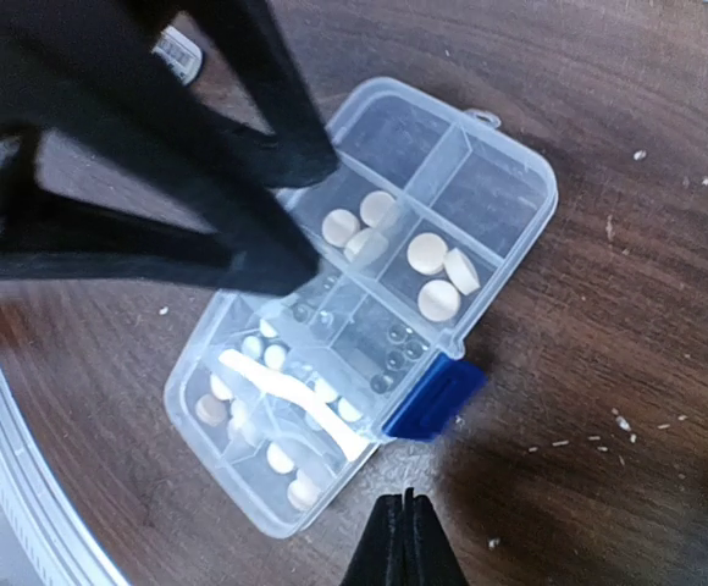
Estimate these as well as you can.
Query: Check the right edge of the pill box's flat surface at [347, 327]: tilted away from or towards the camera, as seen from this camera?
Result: Towards.
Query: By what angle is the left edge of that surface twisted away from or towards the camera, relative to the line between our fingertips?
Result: 17° away.
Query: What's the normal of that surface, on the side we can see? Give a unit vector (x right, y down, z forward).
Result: (-0.41, -0.15, -0.90)
